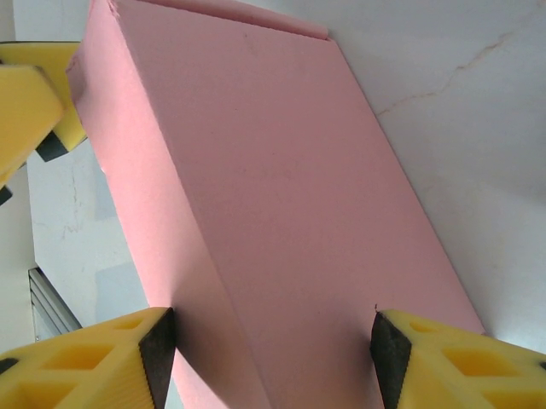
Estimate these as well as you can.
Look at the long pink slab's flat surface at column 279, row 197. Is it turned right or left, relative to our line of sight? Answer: Right.
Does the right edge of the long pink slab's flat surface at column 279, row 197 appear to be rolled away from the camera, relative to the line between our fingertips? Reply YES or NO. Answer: YES
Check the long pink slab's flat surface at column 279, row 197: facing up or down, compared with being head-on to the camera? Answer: Up.
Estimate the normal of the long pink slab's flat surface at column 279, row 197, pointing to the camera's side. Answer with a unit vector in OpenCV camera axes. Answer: (0.58, -0.38, -0.72)
